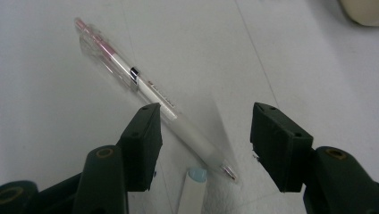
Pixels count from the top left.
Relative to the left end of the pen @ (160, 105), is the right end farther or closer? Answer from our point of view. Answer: Closer.
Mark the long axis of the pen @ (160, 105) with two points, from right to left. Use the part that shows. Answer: (237, 180) and (74, 20)
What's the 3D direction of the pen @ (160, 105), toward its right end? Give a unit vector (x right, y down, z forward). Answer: x=0.72, y=0.69, z=-0.07
